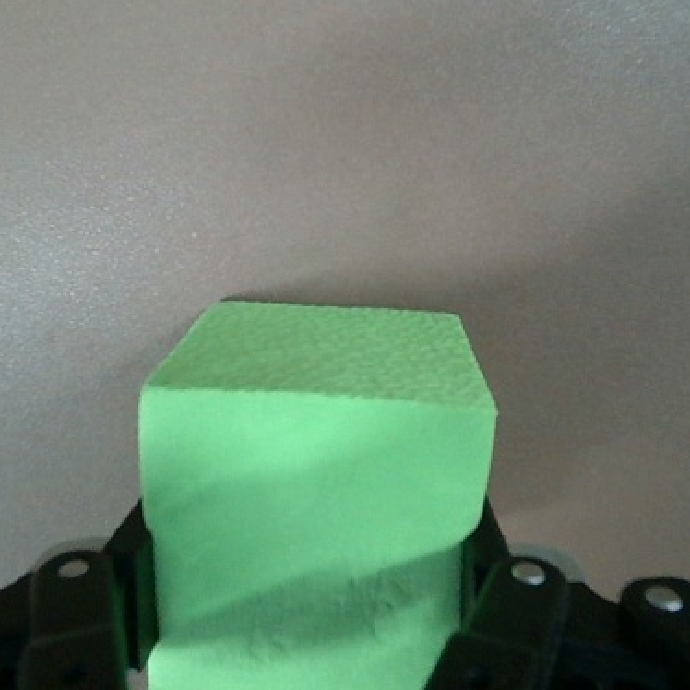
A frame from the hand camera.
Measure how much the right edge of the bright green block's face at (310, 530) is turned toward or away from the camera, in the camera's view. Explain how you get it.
Normal (right, down, forward): (-0.01, 0.26, -0.96)
Result: Toward by 3°
